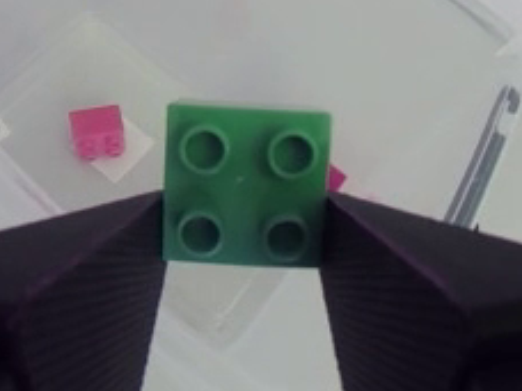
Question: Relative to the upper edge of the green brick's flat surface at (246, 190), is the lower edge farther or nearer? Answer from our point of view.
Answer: Farther.

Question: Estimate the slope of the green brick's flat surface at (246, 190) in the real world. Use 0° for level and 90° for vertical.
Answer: 32 degrees.

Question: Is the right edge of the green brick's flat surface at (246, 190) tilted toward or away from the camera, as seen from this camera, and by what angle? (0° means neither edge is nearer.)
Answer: 0 degrees.

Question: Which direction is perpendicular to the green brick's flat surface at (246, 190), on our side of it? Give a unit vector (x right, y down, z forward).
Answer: [0.02, 0.20, -0.98]

